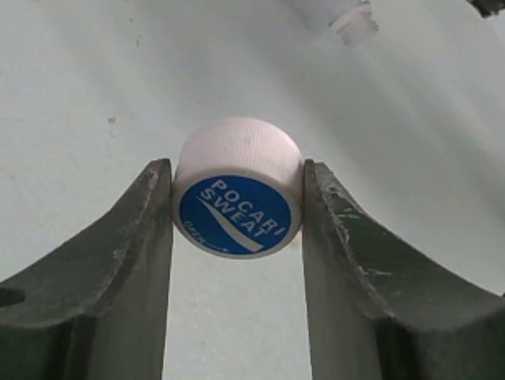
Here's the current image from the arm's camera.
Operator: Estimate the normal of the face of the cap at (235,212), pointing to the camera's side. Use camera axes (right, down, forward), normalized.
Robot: (-0.07, 0.65, -0.76)
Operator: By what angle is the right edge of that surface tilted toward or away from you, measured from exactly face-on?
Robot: 7° toward me.
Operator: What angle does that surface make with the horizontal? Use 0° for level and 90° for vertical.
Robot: 65°.
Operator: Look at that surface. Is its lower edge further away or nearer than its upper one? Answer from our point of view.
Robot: Further away.
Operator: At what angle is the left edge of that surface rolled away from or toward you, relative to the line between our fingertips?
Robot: 4° away from me.
